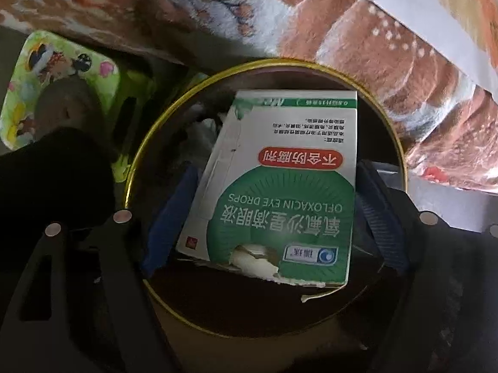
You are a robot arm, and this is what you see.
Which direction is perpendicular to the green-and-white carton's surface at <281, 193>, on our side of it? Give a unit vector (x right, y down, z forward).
[-0.25, -0.36, -0.90]
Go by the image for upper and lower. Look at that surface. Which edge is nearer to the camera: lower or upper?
lower
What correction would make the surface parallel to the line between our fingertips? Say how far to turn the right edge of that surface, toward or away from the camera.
turn it away from the camera by 10°
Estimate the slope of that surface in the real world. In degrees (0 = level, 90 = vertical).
46°
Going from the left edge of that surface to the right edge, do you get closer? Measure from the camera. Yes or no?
yes
